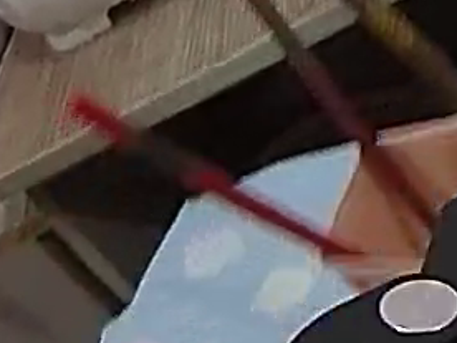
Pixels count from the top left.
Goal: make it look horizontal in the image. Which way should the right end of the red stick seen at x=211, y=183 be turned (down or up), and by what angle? turn it 29 deg up
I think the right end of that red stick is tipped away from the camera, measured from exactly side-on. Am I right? yep
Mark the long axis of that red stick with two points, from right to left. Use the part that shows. x=358, y=259 and x=69, y=99
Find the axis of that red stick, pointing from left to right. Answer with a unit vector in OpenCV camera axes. x=0.79, y=0.42, z=0.44
